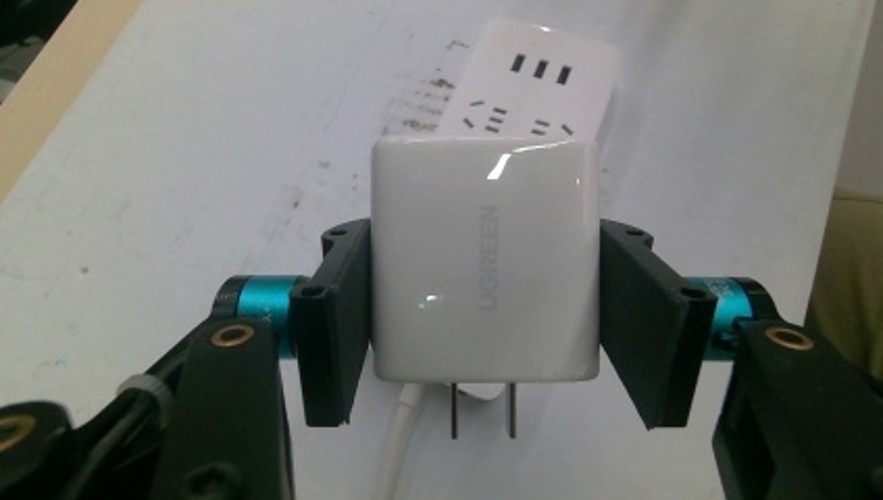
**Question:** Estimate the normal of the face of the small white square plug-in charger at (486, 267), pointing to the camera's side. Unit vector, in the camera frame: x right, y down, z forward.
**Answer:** x=0.02, y=0.03, z=-1.00

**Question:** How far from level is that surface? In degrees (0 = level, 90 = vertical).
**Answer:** 21 deg

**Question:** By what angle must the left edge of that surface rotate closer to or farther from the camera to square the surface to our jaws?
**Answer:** turn it farther from the camera by 1 deg

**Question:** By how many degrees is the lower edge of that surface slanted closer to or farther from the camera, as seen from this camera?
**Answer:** farther from the camera by 4 deg

